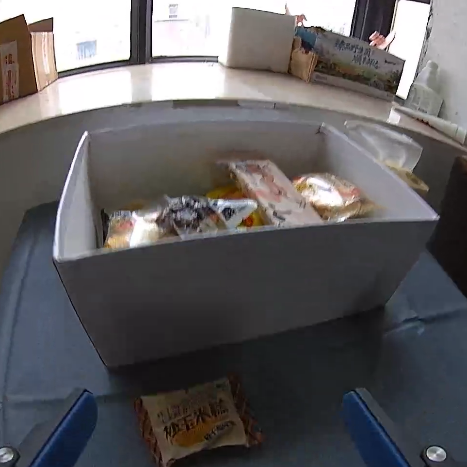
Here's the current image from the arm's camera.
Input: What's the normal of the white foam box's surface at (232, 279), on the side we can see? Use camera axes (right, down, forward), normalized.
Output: [0.31, 0.61, -0.73]
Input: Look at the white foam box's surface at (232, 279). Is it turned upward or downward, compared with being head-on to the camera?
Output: downward
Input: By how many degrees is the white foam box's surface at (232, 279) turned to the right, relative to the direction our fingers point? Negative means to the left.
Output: 20
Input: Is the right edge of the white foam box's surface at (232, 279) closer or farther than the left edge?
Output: farther
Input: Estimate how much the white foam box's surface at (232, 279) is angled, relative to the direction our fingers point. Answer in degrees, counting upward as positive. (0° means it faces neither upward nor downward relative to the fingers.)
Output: -38
